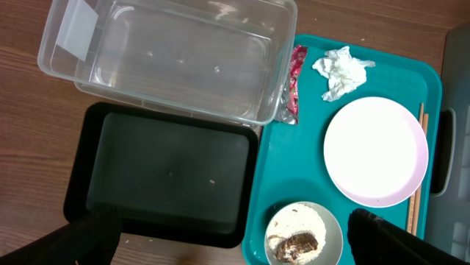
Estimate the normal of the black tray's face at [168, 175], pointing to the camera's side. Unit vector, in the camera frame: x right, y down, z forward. x=0.06, y=-0.09, z=-0.99
